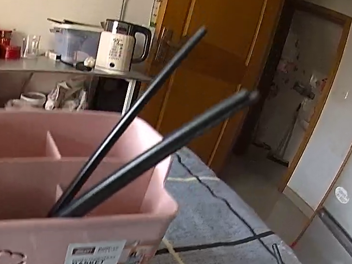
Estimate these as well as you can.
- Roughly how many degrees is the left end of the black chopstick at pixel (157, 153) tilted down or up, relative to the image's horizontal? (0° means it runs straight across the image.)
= 34 degrees down
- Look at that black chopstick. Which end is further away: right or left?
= The left end
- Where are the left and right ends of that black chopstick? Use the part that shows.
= (60, 221) and (255, 91)
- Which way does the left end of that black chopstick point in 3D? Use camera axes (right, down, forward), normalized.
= x=-0.81, y=0.56, z=0.19
